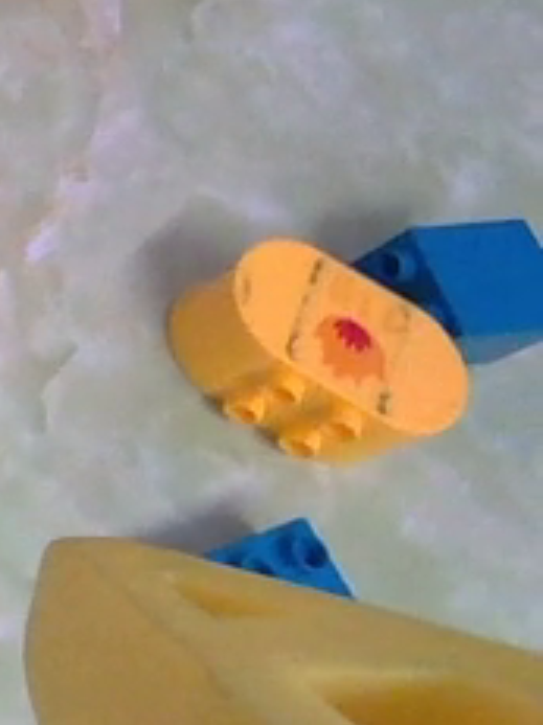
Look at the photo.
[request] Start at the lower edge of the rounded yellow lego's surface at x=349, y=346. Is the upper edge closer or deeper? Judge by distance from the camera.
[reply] deeper
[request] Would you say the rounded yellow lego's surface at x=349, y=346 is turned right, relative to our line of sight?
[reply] yes
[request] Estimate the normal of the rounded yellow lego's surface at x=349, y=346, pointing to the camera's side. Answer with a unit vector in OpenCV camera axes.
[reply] [0.56, -0.32, -0.77]
